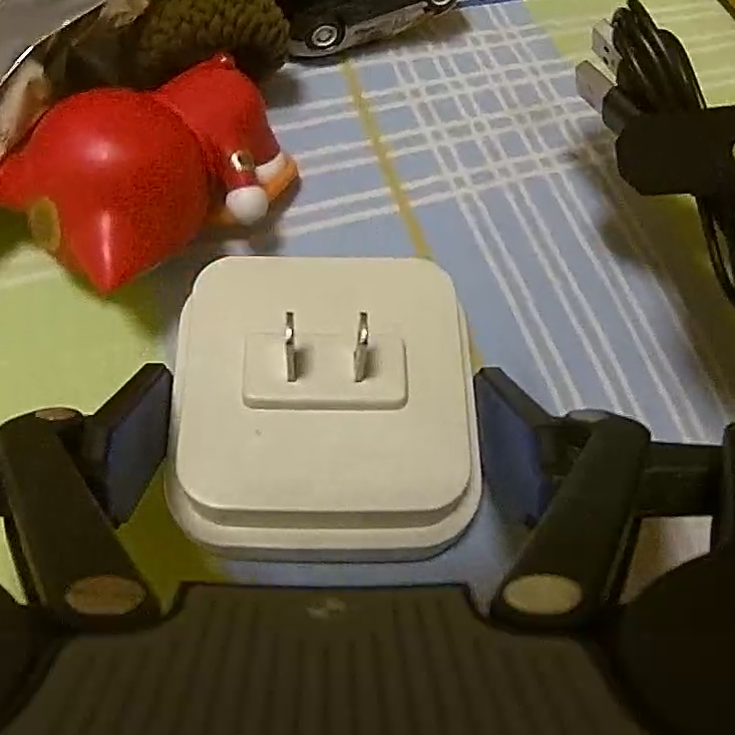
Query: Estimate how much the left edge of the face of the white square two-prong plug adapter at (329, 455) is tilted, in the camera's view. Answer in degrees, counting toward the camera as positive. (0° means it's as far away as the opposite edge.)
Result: 1
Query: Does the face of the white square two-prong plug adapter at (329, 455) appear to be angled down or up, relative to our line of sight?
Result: up
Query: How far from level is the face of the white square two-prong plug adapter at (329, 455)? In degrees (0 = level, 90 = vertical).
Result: 9 deg
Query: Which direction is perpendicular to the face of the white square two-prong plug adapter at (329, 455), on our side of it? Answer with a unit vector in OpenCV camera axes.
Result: x=0.06, y=-0.50, z=-0.86
